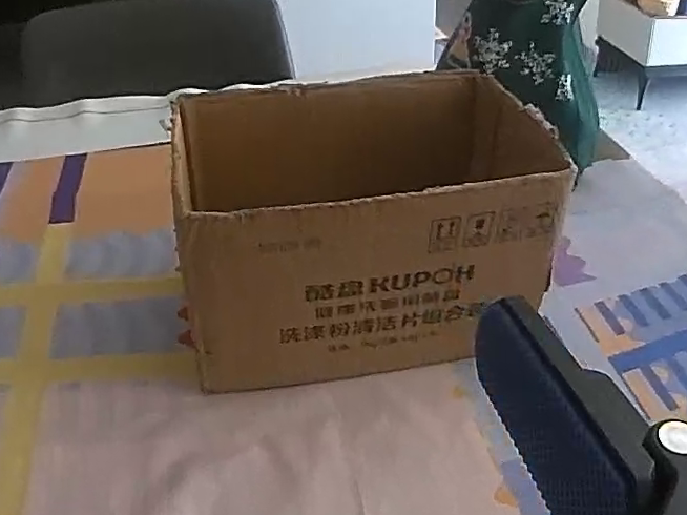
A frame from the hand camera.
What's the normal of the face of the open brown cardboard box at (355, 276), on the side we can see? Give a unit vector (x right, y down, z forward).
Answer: x=0.20, y=0.65, z=-0.74
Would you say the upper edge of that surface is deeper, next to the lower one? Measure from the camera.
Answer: No.
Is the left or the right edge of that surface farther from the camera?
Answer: Right.
